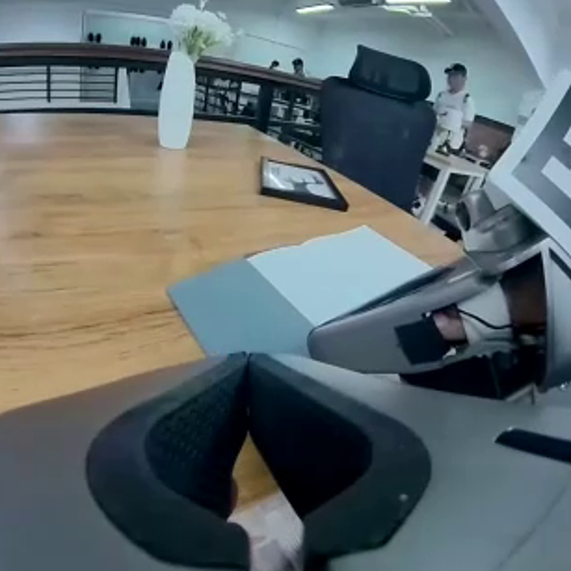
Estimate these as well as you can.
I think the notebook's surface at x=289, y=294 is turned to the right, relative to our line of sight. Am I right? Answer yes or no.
yes
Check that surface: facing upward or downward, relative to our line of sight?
up
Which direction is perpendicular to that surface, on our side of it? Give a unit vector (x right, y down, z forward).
x=0.24, y=-0.74, z=-0.63
